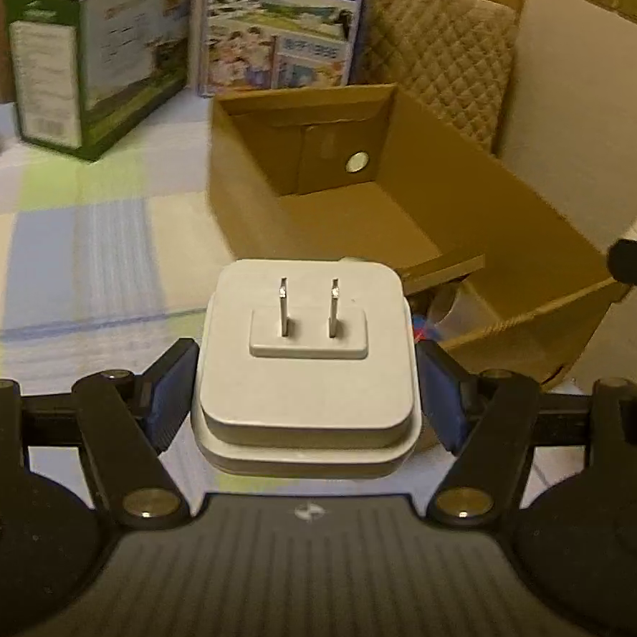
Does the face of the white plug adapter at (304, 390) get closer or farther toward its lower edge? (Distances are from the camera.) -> Closer
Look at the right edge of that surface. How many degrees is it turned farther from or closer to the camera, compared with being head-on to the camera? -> 0 degrees
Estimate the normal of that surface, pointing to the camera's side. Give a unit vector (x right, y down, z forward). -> [0.02, -0.63, -0.78]
